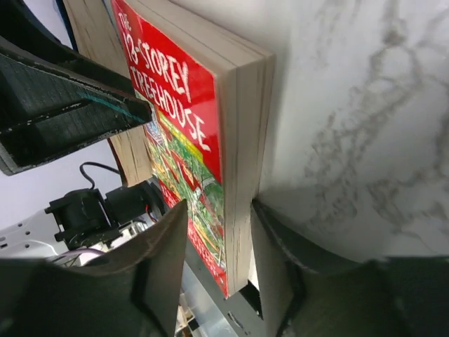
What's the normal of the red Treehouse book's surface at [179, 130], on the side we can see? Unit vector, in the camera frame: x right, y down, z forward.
[-0.84, 0.40, -0.37]

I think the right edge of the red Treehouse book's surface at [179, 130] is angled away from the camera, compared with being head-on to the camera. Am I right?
No

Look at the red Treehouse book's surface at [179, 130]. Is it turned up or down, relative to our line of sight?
Down

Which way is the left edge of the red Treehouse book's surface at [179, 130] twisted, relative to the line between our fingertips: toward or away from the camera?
Away

